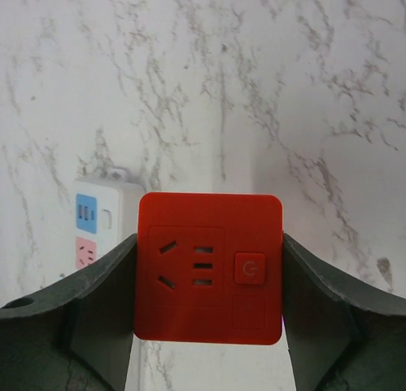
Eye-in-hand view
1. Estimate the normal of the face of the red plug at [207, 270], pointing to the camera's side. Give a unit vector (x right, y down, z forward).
x=-0.05, y=-0.12, z=-0.99
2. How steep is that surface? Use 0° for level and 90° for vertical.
36°.
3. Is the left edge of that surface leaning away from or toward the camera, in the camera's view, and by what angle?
Away by 2°.
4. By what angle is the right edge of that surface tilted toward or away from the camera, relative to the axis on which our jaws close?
Toward by 1°.
